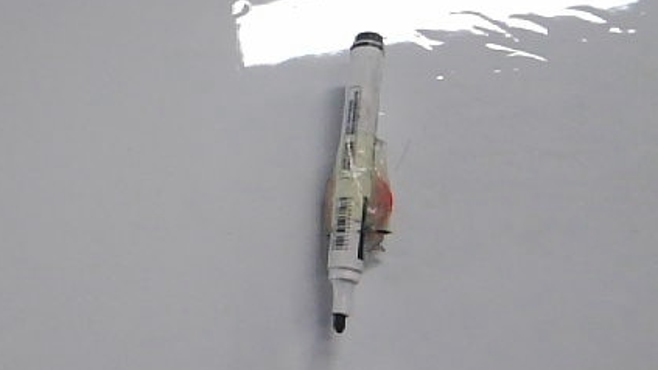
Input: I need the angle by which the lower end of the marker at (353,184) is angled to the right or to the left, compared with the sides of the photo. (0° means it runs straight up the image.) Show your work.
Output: Ends: lower (338,332); upper (370,33)
Result: 6° to the left.
